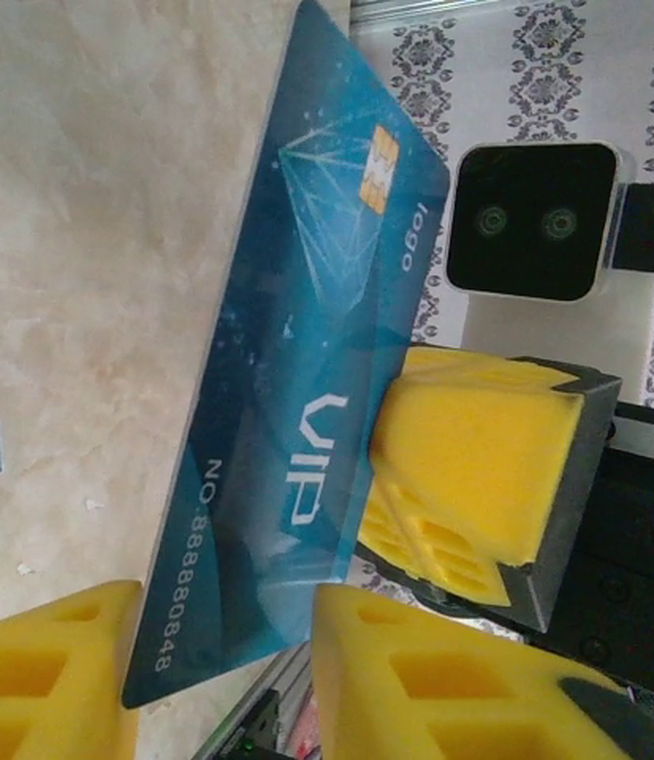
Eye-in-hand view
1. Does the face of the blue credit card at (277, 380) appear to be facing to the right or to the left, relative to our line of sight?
right
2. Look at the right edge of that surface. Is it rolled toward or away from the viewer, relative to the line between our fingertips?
away
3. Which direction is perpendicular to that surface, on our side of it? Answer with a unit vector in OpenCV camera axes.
(0.83, 0.22, -0.52)
